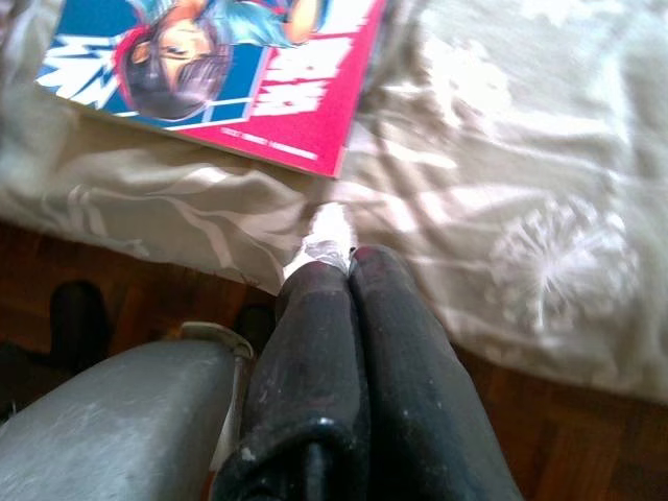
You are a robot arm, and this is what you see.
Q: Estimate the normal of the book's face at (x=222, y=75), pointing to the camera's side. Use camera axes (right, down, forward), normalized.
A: [0.06, 0.00, -1.00]
